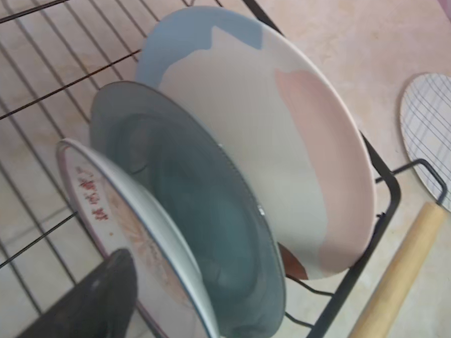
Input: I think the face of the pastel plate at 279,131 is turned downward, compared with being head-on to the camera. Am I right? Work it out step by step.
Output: Normal (right, down, forward): [-0.63, 0.54, -0.55]
Result: Yes
